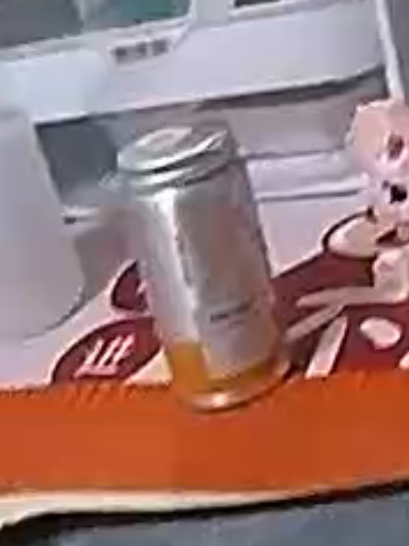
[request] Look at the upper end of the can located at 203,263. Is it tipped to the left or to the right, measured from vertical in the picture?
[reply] Left
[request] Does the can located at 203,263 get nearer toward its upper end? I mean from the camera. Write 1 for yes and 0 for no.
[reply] 1
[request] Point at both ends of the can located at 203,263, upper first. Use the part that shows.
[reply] 174,124 and 235,403
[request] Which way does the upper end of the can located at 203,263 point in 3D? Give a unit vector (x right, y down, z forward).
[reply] x=-0.23, y=-0.92, z=-0.32
